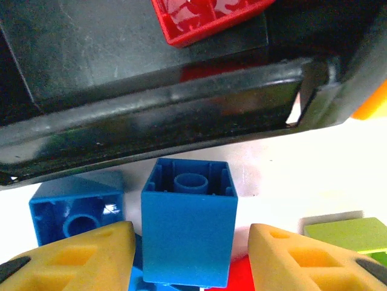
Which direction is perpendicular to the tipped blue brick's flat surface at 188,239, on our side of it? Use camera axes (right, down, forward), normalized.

(-0.06, 0.19, -0.98)

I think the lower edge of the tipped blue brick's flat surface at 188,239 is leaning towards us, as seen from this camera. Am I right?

no

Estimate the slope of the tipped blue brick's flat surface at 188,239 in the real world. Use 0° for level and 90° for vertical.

9 degrees

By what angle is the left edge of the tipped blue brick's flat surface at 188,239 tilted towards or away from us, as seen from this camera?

5 degrees away

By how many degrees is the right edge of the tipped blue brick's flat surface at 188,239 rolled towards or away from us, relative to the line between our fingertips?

4 degrees towards

